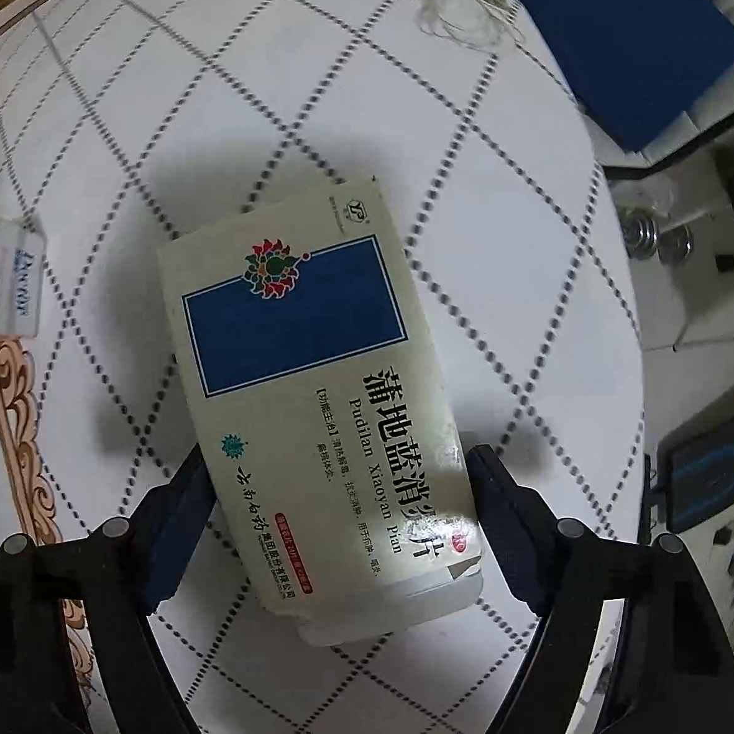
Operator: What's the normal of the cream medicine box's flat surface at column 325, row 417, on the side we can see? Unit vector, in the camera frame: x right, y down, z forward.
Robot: [0.05, -0.01, -1.00]
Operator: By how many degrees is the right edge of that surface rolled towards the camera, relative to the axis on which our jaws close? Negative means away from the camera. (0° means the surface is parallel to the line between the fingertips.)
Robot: 2
